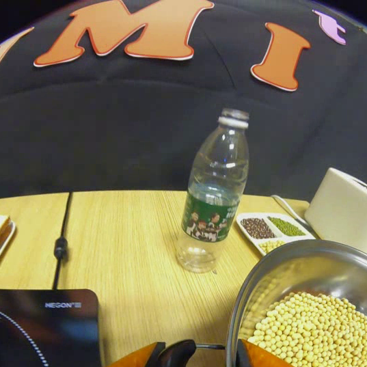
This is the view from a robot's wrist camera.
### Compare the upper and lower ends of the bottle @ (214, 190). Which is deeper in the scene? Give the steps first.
Ends: upper (234, 109); lower (194, 271)
Axis, lower to upper (right, down, forward): x=0.15, y=-0.95, z=-0.27
Result: The lower end.

